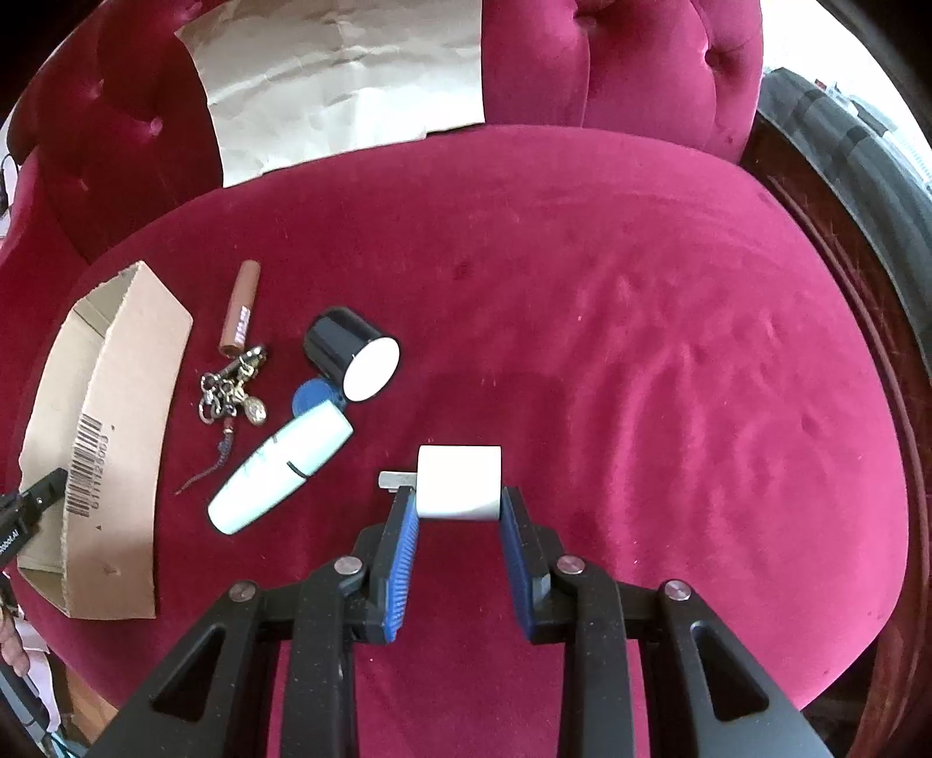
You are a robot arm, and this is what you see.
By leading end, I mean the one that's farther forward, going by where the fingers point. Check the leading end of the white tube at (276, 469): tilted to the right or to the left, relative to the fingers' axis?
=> To the right
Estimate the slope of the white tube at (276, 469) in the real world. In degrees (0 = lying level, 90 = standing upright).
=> 2°
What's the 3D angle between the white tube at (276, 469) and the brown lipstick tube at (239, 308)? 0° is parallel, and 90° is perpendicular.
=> 57°
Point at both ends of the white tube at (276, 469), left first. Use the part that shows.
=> (215, 527) and (341, 411)
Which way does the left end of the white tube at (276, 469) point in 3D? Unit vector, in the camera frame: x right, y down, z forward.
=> (-0.74, 0.62, -0.24)
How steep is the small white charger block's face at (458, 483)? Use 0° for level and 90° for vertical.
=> 5°
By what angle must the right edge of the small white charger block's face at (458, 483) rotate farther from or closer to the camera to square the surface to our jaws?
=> Turn it 7° farther from the camera
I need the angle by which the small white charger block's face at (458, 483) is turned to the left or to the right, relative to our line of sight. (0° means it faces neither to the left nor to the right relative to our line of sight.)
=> 7° to the left
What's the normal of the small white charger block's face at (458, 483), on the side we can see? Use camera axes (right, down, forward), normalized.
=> (-0.10, -0.38, -0.92)
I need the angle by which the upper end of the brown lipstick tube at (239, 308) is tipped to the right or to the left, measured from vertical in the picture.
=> 13° to the right
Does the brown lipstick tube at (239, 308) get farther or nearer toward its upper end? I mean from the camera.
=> Farther
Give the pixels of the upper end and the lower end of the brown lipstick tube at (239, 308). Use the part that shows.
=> (251, 259) and (230, 357)
